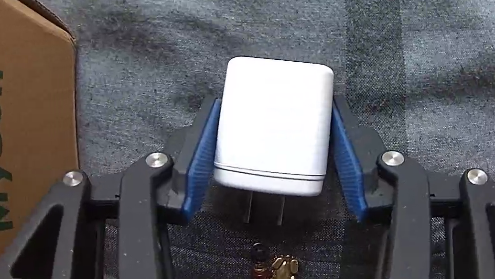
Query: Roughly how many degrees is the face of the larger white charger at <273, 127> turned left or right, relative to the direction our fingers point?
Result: 4 degrees left
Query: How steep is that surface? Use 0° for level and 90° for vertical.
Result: 1 degree
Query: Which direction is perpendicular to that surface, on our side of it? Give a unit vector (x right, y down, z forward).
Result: (-0.15, 0.03, -0.99)
